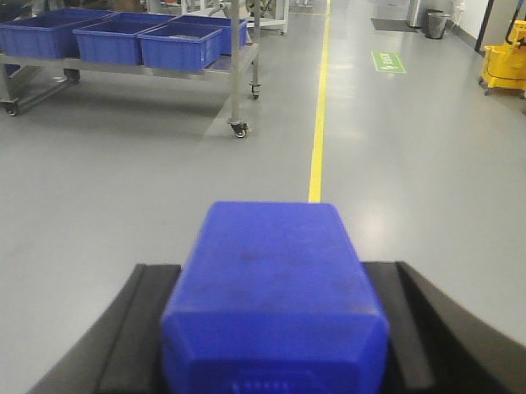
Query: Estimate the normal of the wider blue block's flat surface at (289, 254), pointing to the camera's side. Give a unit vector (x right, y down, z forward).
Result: [0.01, -0.90, -0.43]
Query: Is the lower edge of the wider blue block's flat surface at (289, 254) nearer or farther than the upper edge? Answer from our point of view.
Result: Nearer
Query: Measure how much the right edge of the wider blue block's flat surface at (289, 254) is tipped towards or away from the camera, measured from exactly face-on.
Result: Away from the camera by 4 degrees
